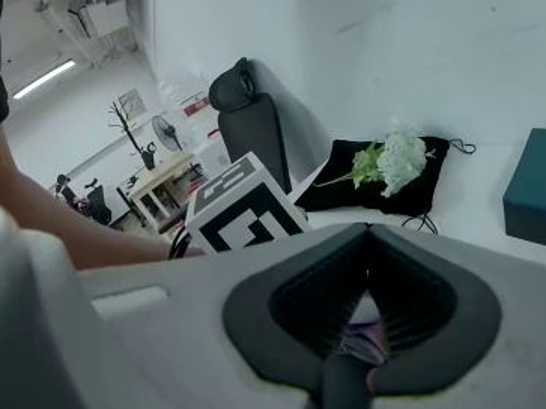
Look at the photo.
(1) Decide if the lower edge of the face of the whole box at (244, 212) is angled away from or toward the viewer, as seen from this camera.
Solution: away from the viewer
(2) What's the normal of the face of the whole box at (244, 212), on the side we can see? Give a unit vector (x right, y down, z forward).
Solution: [0.04, 0.14, -0.99]
